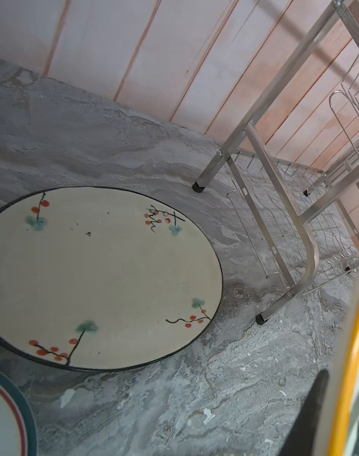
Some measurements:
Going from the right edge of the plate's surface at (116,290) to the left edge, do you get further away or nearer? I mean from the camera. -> nearer
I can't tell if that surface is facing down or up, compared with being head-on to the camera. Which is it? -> up
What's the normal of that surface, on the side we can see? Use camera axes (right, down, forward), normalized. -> [0.40, -0.54, -0.74]
